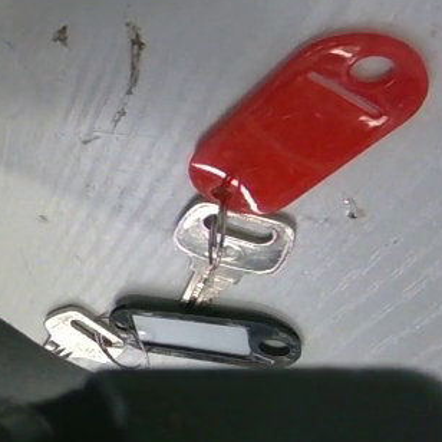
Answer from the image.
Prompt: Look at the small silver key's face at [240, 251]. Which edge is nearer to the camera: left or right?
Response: the right edge

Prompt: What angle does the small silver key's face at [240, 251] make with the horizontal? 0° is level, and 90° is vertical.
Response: 2 deg

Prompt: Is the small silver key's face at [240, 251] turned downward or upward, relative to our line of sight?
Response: downward

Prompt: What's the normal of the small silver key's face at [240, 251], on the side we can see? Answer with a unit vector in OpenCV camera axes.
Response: x=-0.14, y=0.70, z=-0.70

